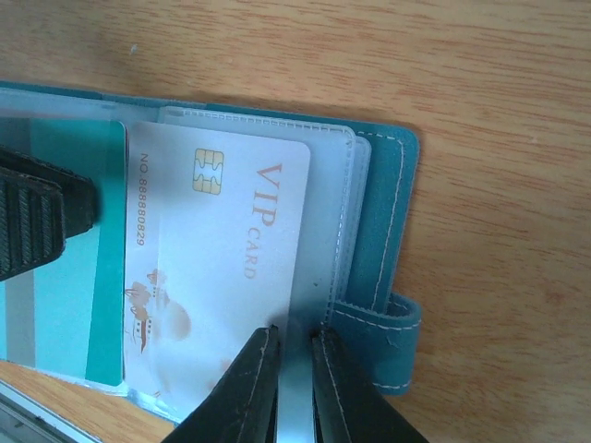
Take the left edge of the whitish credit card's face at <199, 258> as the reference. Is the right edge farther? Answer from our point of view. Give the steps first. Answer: Normal (right, down, forward): x=-0.33, y=0.15, z=-0.93
Result: no
